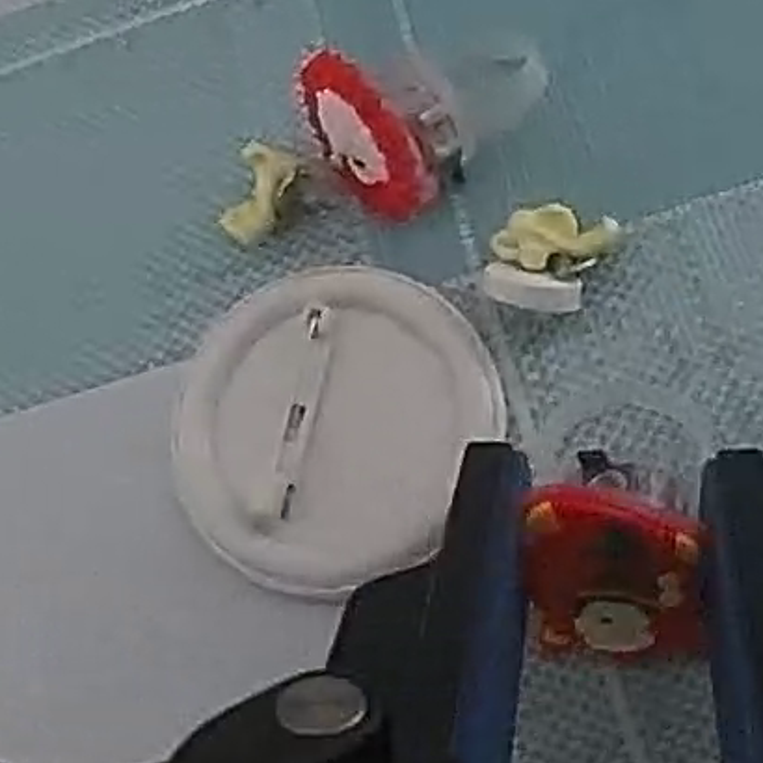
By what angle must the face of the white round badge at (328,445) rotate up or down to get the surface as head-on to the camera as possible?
Turn it down by 18 degrees.
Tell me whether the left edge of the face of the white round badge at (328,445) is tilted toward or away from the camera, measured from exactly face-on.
Away.
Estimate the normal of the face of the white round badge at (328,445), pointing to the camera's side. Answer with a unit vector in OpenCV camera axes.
(-0.21, -0.35, -0.91)
